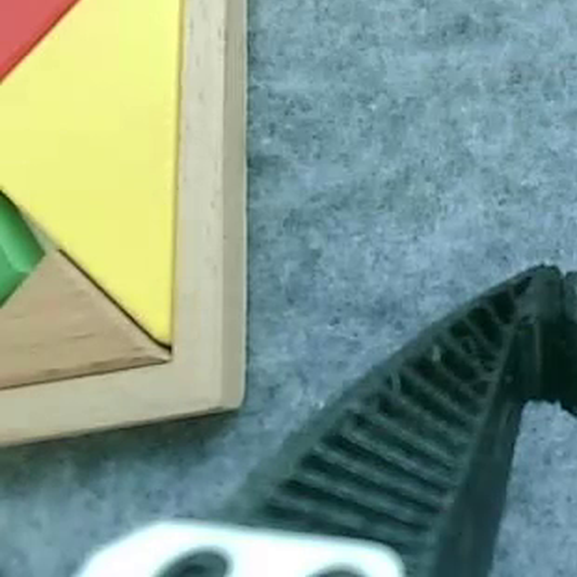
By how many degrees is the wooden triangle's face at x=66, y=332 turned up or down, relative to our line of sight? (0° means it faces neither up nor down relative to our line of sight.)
7 degrees up

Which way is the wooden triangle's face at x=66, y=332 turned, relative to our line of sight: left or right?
Left

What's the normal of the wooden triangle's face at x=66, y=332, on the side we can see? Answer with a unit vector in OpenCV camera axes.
[-0.47, -0.11, -0.88]

